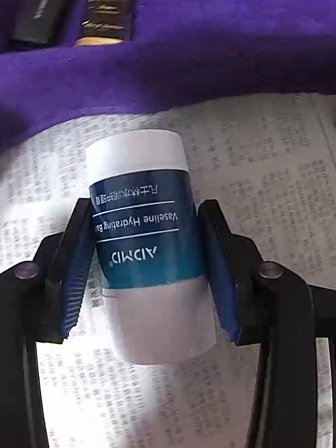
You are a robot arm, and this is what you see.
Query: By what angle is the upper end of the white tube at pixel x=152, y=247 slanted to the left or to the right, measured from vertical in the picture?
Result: 7° to the left
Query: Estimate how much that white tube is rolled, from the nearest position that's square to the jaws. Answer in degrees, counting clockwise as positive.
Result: -8
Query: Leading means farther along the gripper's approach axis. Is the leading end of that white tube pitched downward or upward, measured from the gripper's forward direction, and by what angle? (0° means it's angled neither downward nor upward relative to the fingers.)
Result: 59° upward
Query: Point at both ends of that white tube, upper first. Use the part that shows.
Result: x=138, y=130 and x=166, y=363
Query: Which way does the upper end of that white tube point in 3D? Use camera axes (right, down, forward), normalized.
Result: [-0.12, -0.99, -0.04]
